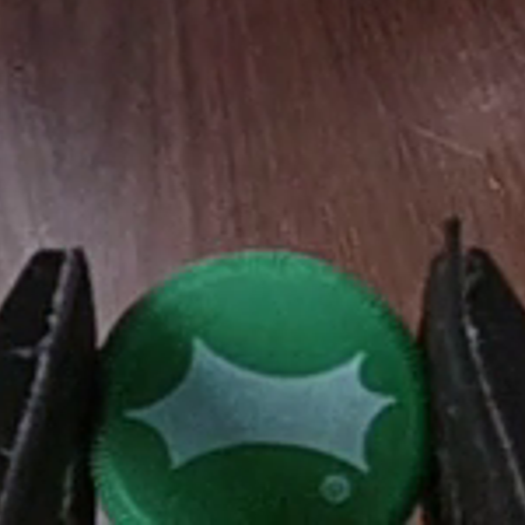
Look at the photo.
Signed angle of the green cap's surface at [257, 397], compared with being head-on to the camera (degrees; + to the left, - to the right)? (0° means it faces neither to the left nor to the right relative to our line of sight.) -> 0
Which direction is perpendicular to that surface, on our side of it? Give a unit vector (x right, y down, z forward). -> (0.00, -0.21, -0.98)
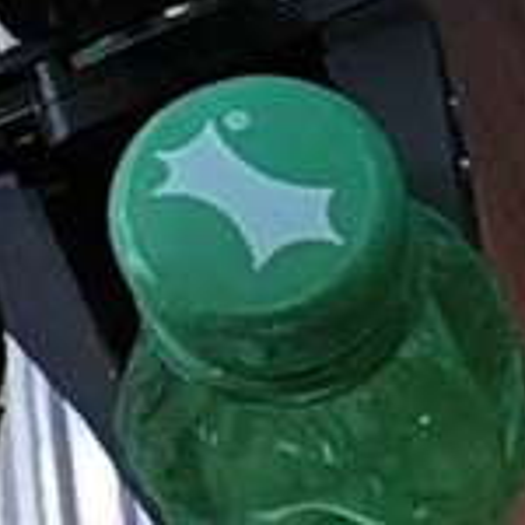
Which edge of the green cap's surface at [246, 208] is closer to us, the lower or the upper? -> the lower edge
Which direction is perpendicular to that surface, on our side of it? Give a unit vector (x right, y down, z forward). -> (-0.22, -0.25, -0.94)
